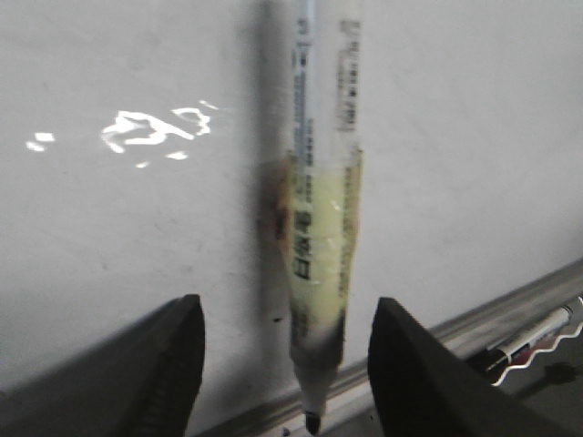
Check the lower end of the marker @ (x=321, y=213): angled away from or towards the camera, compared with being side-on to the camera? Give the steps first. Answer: Ends: lower (x=311, y=433); upper (x=331, y=0)
Axis, upper to lower (right, down, forward): (-0.03, 0.96, 0.26)
Result: away
